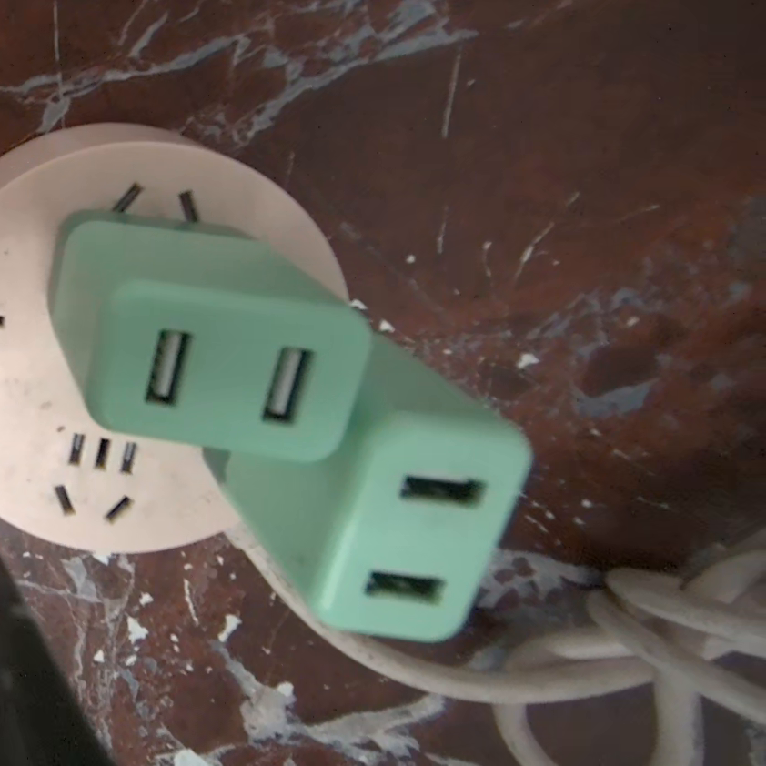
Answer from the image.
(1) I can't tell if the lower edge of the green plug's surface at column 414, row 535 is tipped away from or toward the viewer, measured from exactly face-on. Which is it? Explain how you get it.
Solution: Normal (right, down, forward): (0.52, 0.45, -0.73)
Result: Away
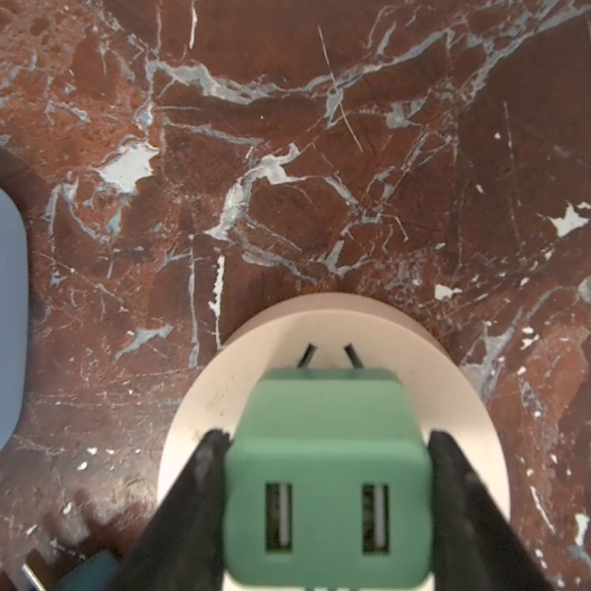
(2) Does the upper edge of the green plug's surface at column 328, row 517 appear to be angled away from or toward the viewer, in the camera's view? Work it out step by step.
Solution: Normal (right, down, forward): (-0.07, 0.16, -0.98)
Result: Toward
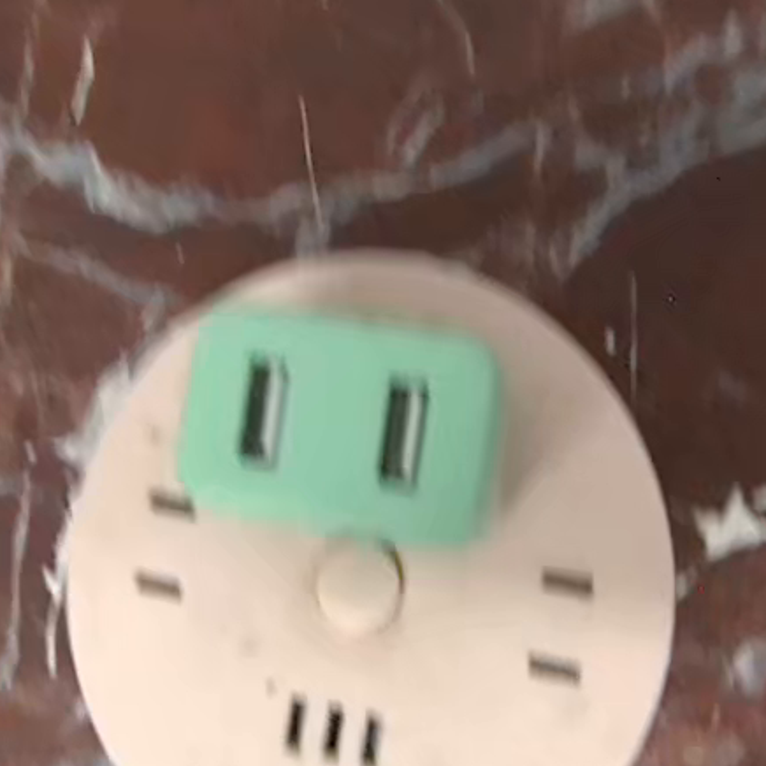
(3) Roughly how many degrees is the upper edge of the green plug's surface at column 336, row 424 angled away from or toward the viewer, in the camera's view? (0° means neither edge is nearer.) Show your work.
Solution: Normal (right, down, forward): (-0.15, -0.06, -0.99)
Result: Away by 2°
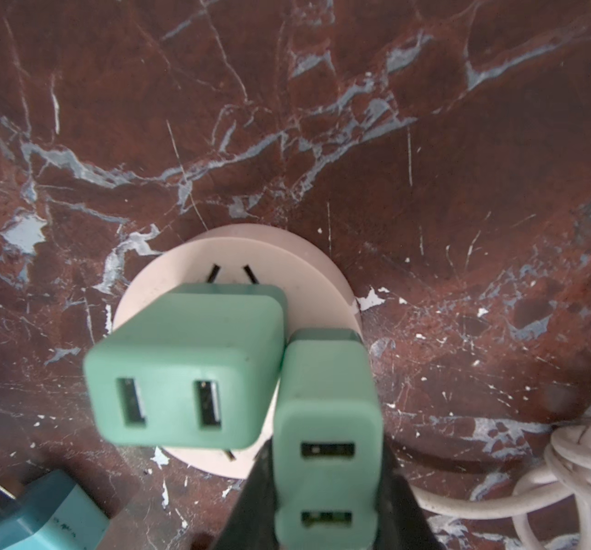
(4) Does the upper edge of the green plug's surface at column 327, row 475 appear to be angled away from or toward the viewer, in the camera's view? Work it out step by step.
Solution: Normal (right, down, forward): (-0.08, 0.21, -0.97)
Result: Toward
